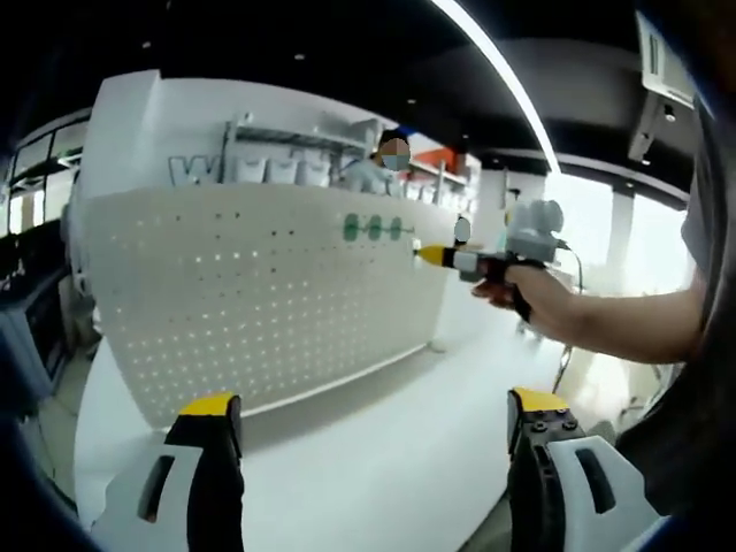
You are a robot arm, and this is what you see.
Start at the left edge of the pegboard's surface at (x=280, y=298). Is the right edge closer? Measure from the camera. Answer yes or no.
no
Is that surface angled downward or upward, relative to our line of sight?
down
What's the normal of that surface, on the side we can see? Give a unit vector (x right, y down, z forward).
x=0.63, y=0.28, z=-0.73
